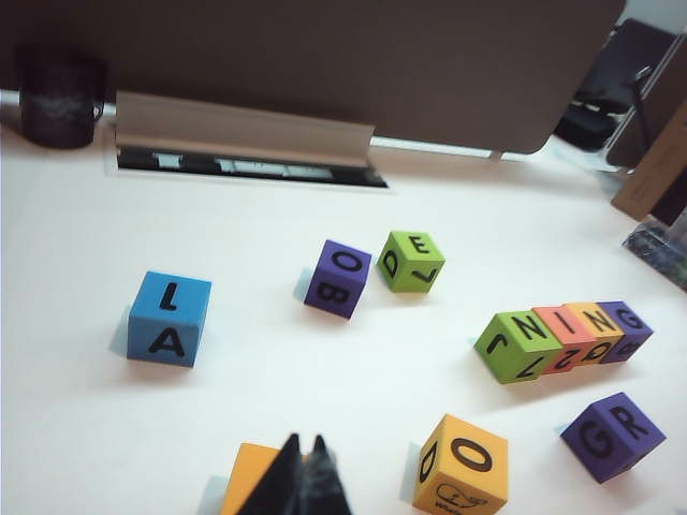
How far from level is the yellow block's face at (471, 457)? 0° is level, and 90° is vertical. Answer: 1 deg
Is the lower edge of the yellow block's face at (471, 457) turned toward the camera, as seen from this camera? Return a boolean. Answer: true
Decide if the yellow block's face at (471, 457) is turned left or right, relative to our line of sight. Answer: right
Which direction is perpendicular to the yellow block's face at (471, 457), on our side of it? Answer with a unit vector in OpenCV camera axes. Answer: (0.29, -0.77, -0.57)
